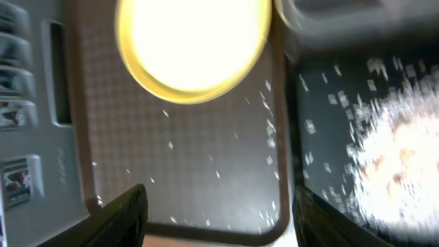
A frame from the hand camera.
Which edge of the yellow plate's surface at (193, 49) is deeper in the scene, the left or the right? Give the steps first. Normal (right, down, forward): (-0.33, 0.08, -0.94)
Result: the left edge
